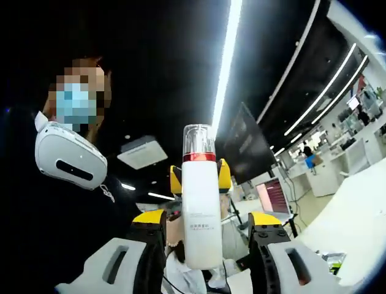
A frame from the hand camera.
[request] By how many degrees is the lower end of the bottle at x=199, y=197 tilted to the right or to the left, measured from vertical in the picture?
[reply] to the right by 1°
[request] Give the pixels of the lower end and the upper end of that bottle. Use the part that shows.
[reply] x=201, y=269 and x=198, y=124
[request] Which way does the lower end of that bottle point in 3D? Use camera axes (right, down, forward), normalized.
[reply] x=-0.01, y=0.90, z=-0.44
